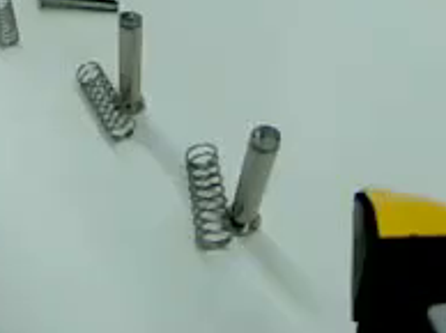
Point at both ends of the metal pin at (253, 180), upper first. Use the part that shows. (267, 125) and (238, 234)
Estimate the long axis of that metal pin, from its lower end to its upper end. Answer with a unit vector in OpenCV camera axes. [0.11, -0.64, -0.76]
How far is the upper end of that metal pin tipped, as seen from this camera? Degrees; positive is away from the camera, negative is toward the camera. -51
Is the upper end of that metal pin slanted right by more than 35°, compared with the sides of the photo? No.
